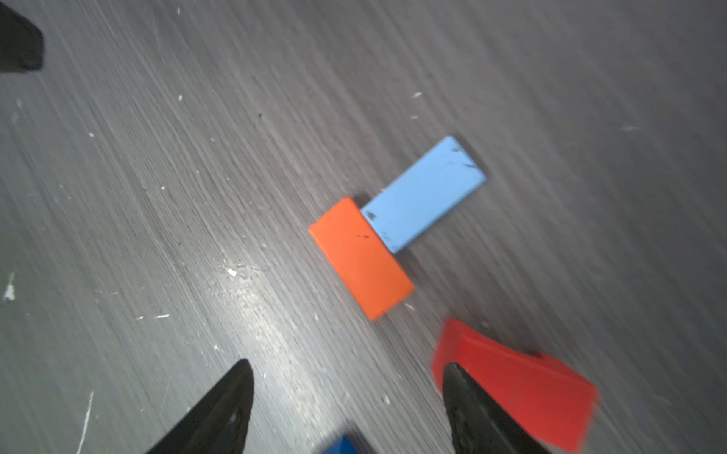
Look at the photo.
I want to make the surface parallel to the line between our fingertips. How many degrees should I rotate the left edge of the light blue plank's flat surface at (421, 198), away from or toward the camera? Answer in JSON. {"turn": "toward", "degrees": 10}
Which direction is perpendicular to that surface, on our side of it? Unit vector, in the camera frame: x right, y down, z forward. [-0.11, -0.03, -0.99]
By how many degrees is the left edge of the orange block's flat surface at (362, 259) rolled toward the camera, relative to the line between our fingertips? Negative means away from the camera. -9
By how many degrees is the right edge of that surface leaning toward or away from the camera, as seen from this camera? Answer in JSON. {"direction": "toward", "degrees": 6}
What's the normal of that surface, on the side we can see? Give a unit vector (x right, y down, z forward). [-0.10, -0.03, -0.99]
